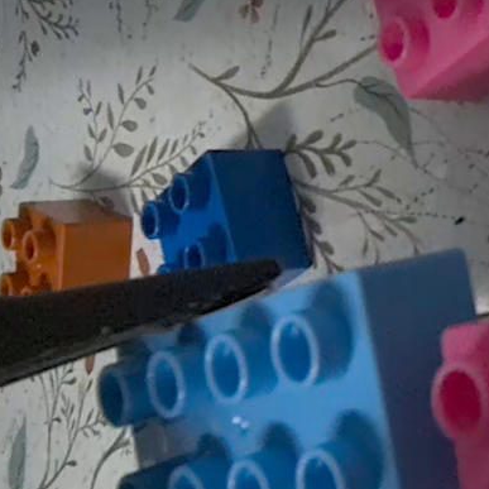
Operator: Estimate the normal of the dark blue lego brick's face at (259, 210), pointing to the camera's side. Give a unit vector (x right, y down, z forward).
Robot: (0.42, -0.32, -0.85)
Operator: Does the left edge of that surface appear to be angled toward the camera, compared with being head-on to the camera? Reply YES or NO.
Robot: YES
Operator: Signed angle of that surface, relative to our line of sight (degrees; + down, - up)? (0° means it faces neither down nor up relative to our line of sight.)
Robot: -22
